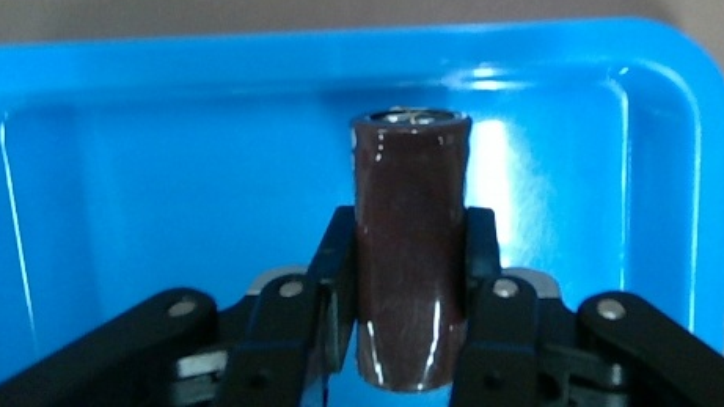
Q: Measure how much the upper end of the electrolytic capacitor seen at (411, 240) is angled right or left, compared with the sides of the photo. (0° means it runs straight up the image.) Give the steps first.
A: Ends: upper (416, 108); lower (406, 391)
Result: 2° right.
